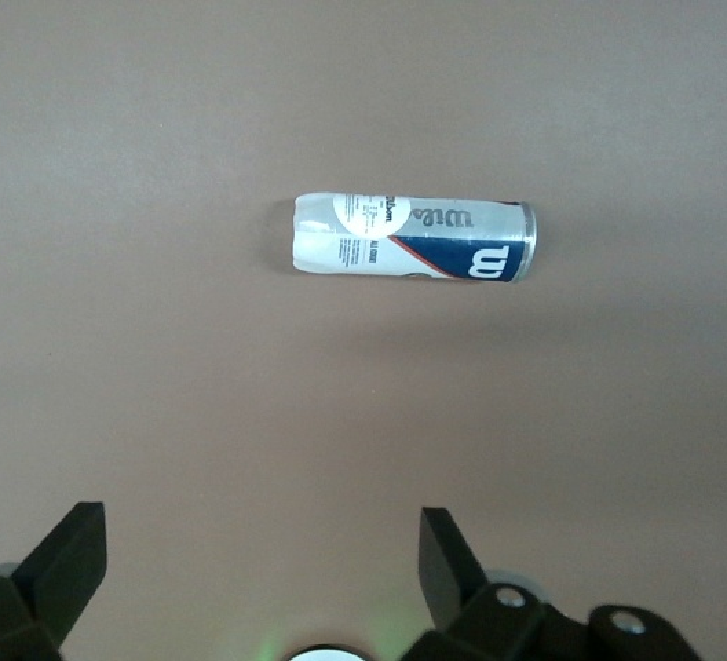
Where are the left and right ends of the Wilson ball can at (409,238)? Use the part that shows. (292,232) and (537,244)
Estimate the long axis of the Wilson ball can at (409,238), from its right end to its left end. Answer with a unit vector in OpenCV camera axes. x=-0.99, y=-0.05, z=-0.11
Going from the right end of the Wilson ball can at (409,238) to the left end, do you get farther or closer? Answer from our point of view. closer
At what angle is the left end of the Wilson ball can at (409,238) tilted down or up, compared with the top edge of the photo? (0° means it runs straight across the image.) up by 3 deg
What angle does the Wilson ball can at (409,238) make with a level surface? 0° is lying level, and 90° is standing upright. 0 deg
